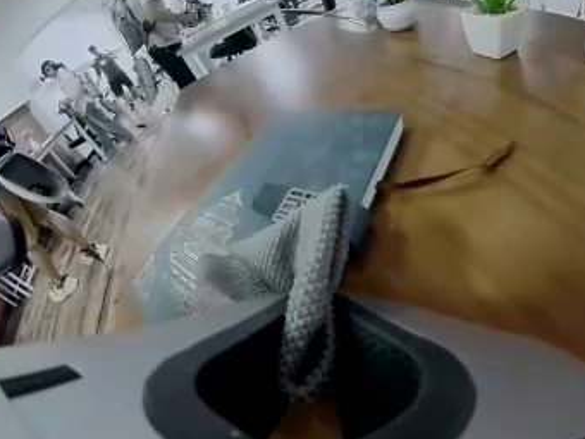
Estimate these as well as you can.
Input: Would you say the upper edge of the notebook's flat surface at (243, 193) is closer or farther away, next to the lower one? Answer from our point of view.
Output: Farther away.
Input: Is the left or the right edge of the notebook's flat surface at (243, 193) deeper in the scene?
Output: Left.
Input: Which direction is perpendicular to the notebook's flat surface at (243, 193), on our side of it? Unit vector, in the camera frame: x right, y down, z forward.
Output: (-0.42, -0.55, -0.72)
